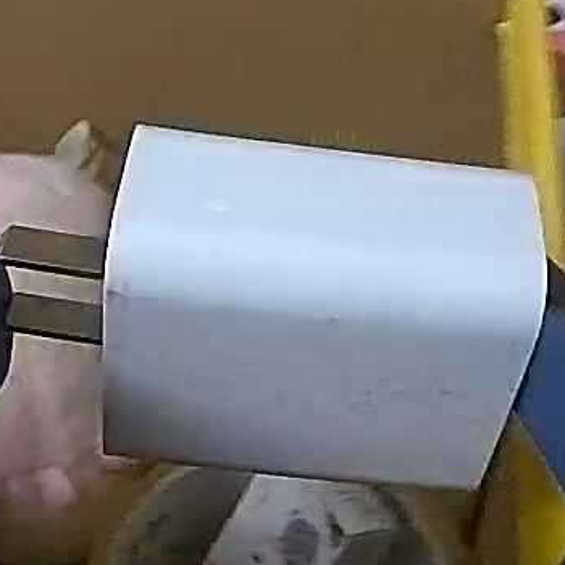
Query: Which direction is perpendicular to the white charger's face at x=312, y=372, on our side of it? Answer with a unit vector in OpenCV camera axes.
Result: [-0.08, 0.62, -0.78]
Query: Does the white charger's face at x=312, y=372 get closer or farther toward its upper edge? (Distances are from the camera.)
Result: Closer.
